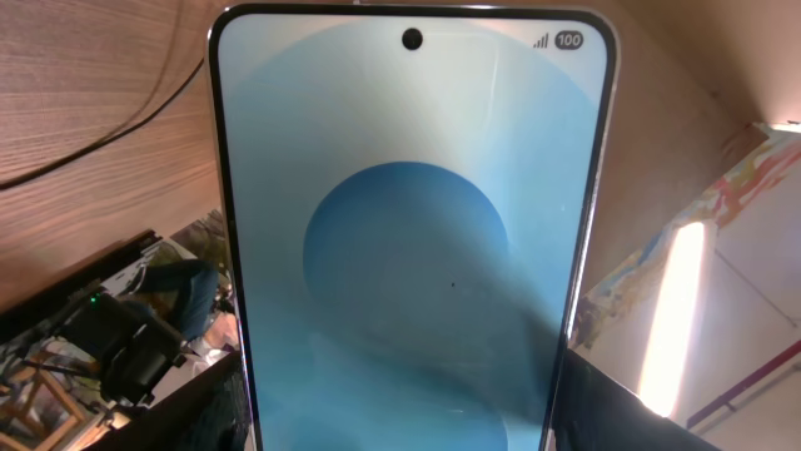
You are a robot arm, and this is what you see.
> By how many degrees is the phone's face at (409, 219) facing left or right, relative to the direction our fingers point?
Left by 2°
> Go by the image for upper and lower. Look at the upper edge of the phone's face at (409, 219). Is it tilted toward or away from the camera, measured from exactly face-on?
Toward the camera
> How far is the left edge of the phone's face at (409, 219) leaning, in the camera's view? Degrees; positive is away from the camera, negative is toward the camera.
1
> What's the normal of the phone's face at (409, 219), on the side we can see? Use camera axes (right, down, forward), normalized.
x=-0.04, y=0.33, z=-0.94
